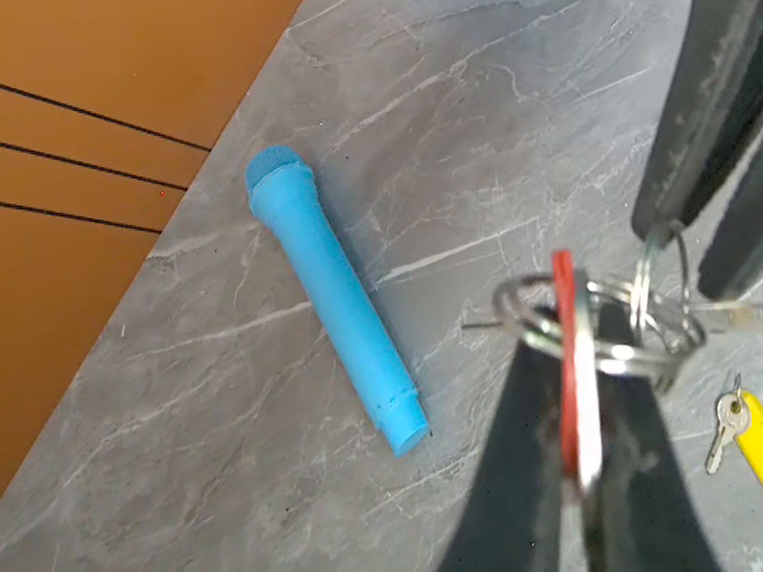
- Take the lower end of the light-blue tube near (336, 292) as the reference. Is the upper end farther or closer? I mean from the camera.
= farther
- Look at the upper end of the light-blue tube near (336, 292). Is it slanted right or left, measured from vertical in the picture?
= left
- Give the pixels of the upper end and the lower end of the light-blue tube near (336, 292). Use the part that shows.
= (261, 151) and (416, 444)
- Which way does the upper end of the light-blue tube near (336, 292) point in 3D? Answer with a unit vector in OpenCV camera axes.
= x=-0.52, y=-0.76, z=0.39
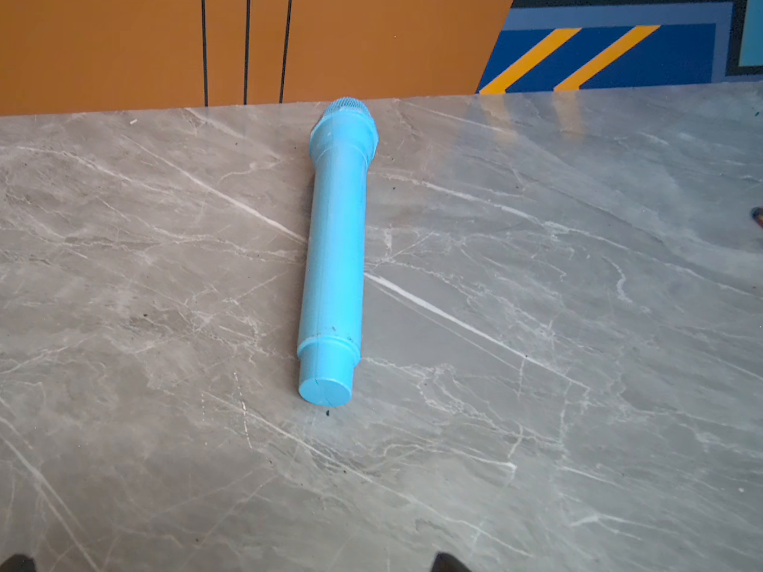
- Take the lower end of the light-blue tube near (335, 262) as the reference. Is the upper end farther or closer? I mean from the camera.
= farther
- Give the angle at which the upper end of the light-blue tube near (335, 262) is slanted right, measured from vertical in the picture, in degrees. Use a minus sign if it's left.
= 4
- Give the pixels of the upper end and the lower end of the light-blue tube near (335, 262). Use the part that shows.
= (348, 97) and (324, 406)
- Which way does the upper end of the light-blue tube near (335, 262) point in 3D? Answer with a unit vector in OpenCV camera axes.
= x=-0.02, y=-0.73, z=0.68
